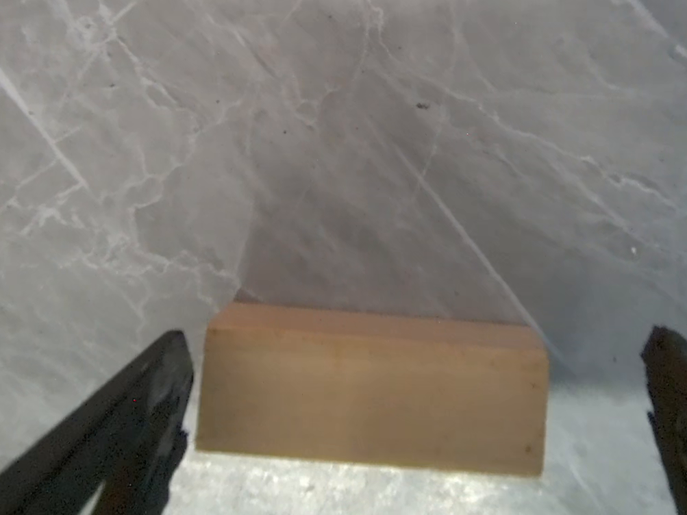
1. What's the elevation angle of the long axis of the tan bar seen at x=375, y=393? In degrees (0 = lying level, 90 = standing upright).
0 degrees
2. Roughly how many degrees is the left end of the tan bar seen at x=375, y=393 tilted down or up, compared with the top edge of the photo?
up by 4 degrees
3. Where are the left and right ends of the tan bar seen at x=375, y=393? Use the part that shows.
x=194, y=381 and x=550, y=405
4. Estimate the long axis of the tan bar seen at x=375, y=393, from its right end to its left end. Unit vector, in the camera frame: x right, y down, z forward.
(-0.99, -0.09, 0.12)
